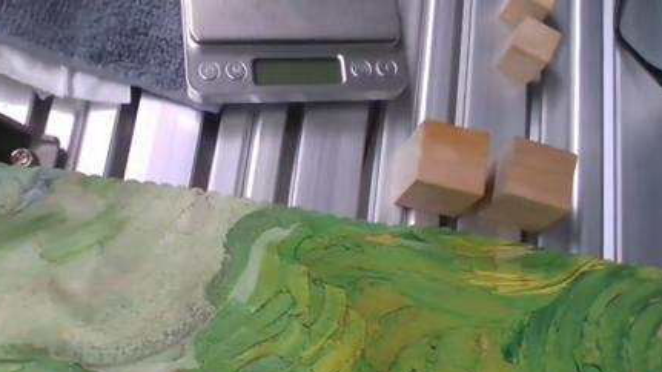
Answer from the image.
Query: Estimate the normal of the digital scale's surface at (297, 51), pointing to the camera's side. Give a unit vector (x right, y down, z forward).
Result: x=0.24, y=-0.13, z=-0.96
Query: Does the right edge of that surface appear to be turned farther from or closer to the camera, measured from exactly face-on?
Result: farther from the camera
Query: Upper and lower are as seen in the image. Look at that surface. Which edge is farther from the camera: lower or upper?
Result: the upper edge
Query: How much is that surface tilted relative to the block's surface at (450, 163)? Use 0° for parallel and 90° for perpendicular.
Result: 12°
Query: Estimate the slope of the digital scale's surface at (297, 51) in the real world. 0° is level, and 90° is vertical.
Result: 16°
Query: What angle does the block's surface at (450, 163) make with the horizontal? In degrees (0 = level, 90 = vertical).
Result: 4°
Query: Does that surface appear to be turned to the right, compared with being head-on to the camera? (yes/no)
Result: yes
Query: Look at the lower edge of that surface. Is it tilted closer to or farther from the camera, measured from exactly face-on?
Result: closer to the camera
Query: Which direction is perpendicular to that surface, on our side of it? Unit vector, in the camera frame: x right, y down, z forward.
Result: x=0.22, y=-0.34, z=-0.92
